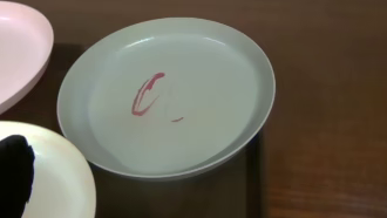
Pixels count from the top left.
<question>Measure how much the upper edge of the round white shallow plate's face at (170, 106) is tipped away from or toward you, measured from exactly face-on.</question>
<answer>41° away</answer>
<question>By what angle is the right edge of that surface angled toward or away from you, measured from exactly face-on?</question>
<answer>6° toward</answer>
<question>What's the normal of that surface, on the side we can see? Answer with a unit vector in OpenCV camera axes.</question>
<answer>[-0.04, -0.65, -0.76]</answer>
